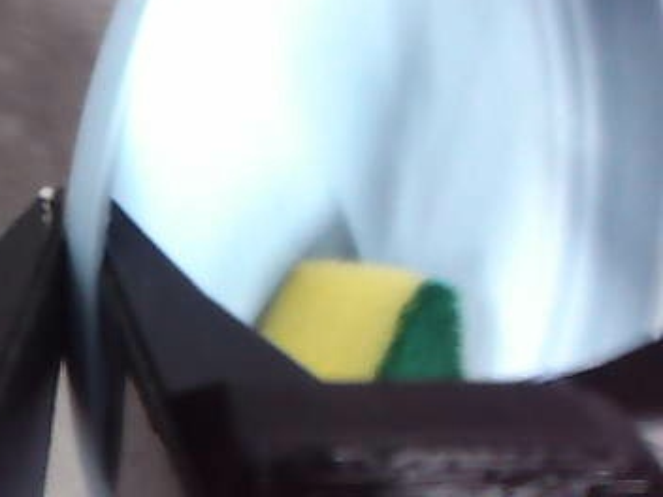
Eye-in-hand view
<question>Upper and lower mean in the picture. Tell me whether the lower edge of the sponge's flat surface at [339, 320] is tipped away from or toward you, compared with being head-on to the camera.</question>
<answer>Toward.</answer>
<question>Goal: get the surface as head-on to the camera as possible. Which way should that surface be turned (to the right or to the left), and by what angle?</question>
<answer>Turn it 13 deg left.</answer>
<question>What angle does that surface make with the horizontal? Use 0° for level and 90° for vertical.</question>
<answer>27 deg.</answer>
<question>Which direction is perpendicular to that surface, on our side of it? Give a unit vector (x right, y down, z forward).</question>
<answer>x=0.19, y=-0.43, z=-0.88</answer>
